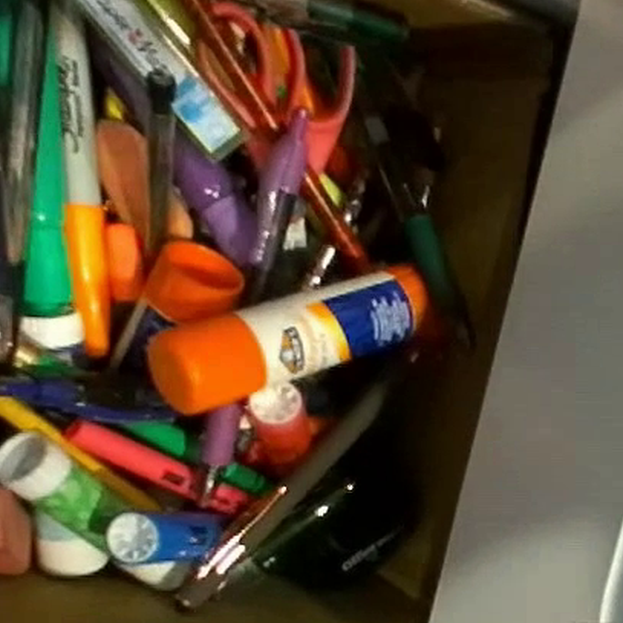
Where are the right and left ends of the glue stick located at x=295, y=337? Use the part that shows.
x=427, y=295 and x=154, y=383
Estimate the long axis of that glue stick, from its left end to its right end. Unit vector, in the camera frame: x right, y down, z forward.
(0.83, -0.29, 0.47)
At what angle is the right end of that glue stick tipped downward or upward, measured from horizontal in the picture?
18° up.
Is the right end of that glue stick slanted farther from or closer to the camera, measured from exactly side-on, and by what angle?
27° farther.
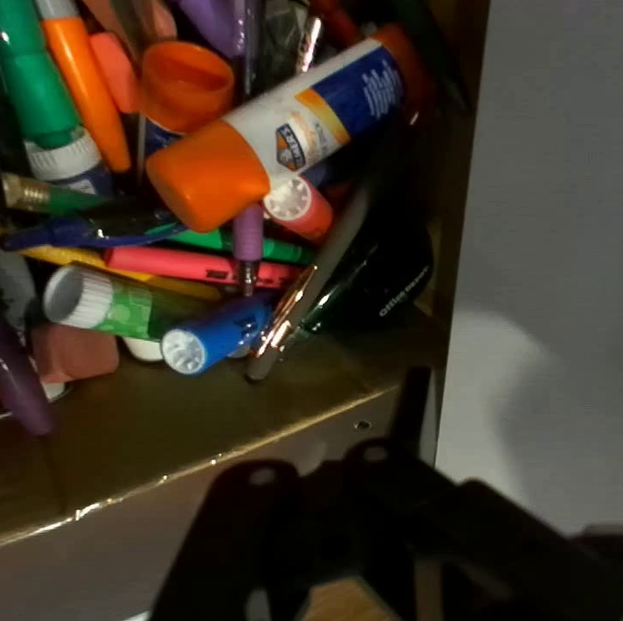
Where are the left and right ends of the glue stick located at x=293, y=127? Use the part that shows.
x=164, y=201 and x=417, y=56
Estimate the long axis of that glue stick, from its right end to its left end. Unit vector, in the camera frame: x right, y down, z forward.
(-0.77, 0.59, -0.24)
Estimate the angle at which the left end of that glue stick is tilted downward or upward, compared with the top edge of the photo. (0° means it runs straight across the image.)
30° down.
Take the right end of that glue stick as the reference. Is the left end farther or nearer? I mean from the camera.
Nearer.
